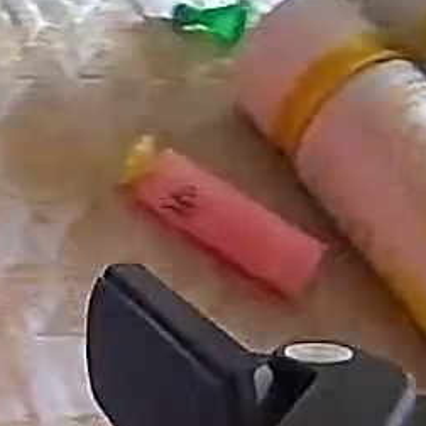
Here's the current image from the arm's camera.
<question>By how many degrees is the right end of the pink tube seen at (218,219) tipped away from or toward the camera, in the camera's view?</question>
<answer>toward the camera by 3°</answer>
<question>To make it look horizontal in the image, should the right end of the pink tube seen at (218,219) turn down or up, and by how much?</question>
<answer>turn it up by 33°</answer>
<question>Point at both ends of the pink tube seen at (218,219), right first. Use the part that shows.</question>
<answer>(311,279) and (125,159)</answer>
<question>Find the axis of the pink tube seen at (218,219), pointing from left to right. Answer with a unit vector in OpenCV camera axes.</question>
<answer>x=0.84, y=0.54, z=-0.06</answer>
